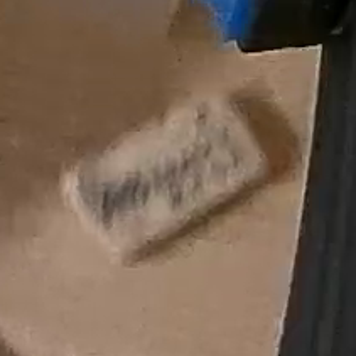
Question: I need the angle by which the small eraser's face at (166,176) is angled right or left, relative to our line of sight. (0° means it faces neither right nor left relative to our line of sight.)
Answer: Right by 7 degrees.

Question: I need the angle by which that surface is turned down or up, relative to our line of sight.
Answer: Up by 12 degrees.

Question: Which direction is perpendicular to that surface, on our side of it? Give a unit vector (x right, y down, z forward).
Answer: [0.14, -0.21, -0.97]

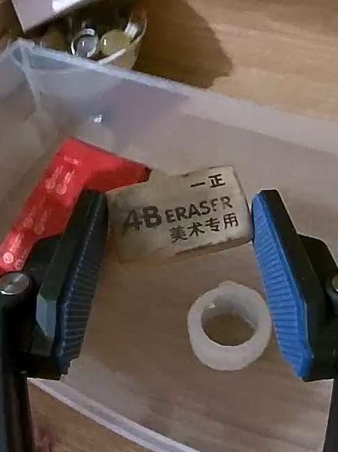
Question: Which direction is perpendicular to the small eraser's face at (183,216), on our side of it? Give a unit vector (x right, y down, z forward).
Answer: [0.02, -0.33, -0.94]

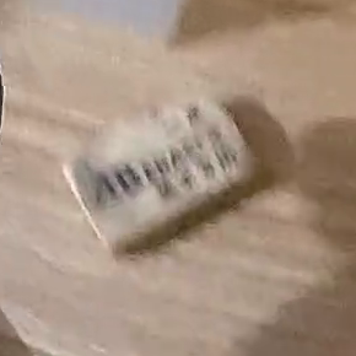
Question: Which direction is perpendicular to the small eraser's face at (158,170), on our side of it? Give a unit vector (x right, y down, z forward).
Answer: [0.00, -0.31, -0.95]

